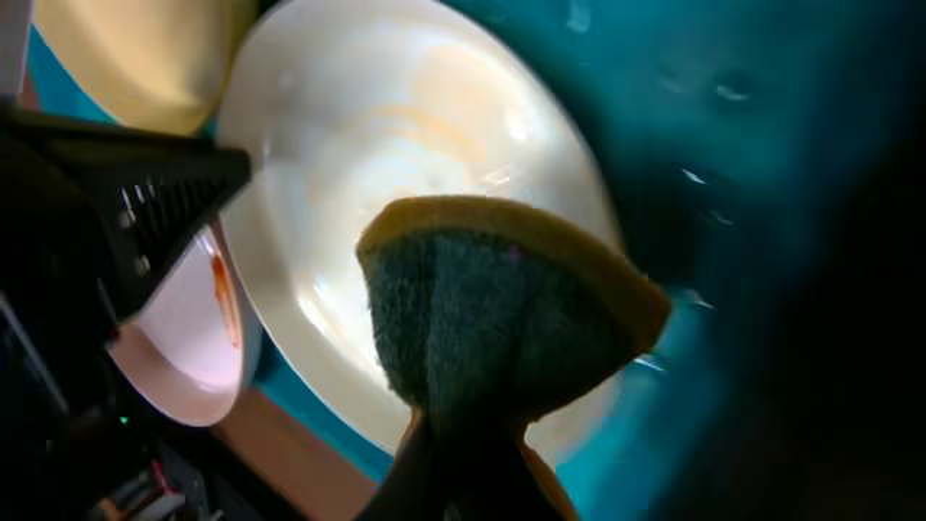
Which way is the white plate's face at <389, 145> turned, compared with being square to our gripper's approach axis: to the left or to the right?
left
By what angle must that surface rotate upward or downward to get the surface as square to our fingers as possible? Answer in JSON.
{"turn": "up", "degrees": 1}
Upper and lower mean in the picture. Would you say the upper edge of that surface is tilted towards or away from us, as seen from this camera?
towards
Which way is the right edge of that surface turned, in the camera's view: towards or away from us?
towards
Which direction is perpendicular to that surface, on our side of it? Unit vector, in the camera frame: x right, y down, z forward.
(-0.52, 0.37, -0.77)
